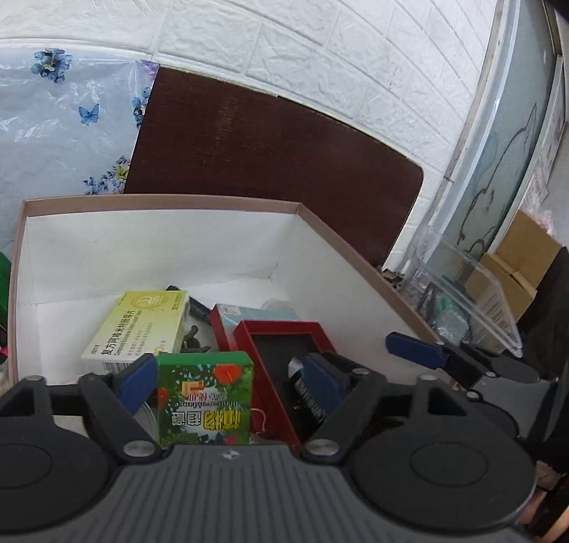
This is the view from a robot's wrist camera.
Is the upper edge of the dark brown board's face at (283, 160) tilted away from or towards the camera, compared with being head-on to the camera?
Towards
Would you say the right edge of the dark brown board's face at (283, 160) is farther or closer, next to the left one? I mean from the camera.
Farther
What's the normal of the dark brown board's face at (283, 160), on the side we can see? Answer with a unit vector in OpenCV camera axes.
(0.54, 0.57, -0.62)
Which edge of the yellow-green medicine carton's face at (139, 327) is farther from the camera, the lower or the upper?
Upper
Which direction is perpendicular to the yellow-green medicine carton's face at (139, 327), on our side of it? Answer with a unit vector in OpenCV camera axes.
(0.04, -0.94, -0.33)
